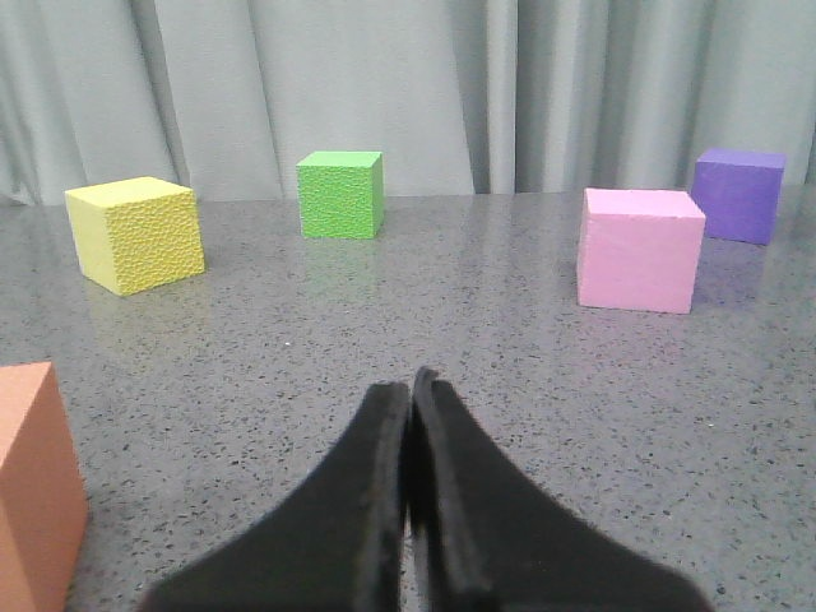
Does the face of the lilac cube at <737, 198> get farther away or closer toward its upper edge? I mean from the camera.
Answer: Closer.
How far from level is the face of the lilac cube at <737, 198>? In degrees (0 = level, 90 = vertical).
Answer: 90 degrees.
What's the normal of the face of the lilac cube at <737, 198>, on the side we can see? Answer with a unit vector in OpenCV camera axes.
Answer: x=-0.54, y=0.36, z=-0.77
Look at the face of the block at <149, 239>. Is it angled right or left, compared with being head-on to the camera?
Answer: Right.
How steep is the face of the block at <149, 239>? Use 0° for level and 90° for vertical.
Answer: 89 degrees.
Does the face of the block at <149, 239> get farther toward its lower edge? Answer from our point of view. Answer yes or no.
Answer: Yes.
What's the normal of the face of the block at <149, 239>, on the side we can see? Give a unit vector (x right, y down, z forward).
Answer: x=0.72, y=0.29, z=-0.63
